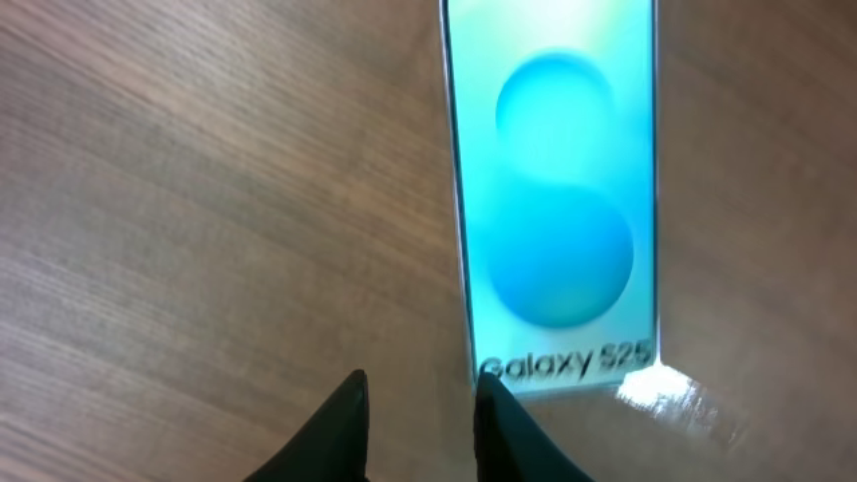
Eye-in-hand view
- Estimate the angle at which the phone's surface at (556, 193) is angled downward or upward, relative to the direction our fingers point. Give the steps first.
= Normal (right, down, forward): (0.04, 0.15, -0.99)
Fingers: (0.01, -0.44, 0.90)
Result: up by 17 degrees
